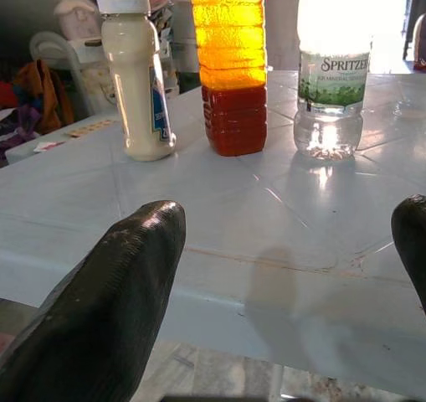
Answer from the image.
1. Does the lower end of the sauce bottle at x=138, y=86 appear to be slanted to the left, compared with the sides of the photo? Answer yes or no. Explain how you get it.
Ends: lower x=152, y=160; upper x=121, y=0
Result: No
